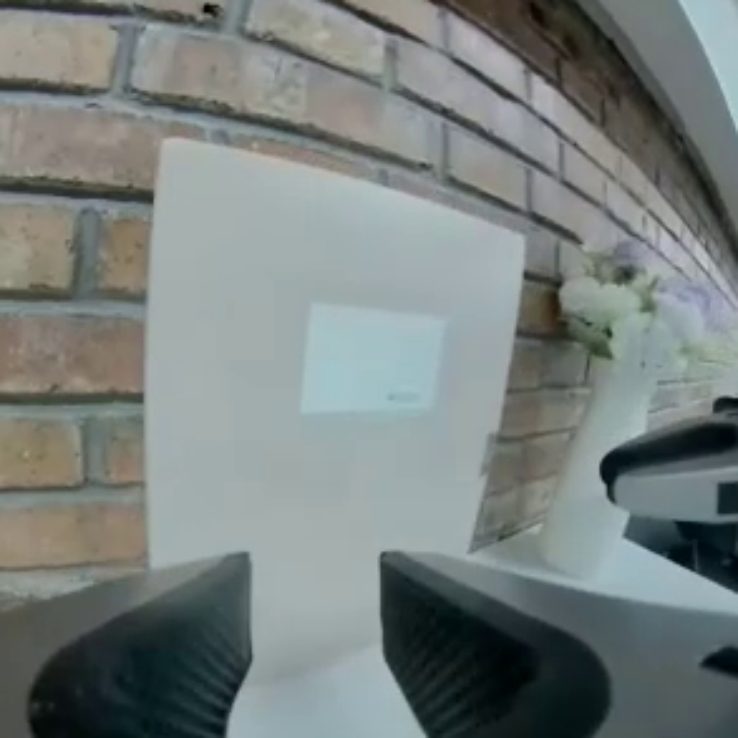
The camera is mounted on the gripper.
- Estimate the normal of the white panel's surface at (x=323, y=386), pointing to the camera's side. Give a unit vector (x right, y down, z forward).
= x=0.55, y=0.20, z=-0.81
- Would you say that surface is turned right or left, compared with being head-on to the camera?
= Right
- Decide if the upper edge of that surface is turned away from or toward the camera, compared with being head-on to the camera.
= Toward
